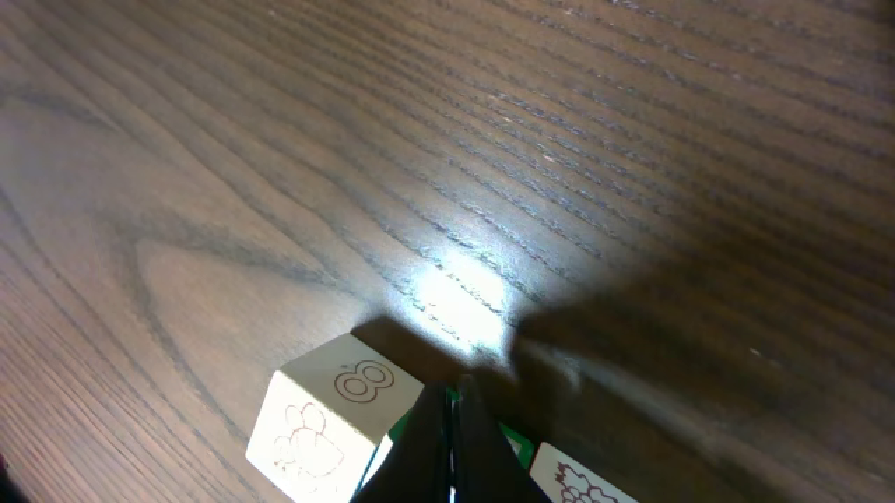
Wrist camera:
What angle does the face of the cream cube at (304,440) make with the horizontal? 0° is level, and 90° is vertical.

2°

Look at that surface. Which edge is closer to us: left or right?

Right

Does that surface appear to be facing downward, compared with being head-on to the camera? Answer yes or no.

Yes

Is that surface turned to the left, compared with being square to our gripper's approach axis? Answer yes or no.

Yes

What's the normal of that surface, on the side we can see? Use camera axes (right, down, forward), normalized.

(-0.38, 0.10, -0.92)

